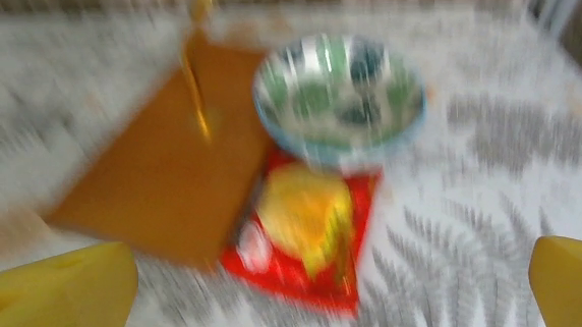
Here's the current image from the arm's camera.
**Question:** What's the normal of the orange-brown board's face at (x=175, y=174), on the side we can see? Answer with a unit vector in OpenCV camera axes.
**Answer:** [-0.05, -0.62, -0.79]

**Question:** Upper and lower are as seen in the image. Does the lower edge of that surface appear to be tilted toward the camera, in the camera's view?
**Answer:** Yes

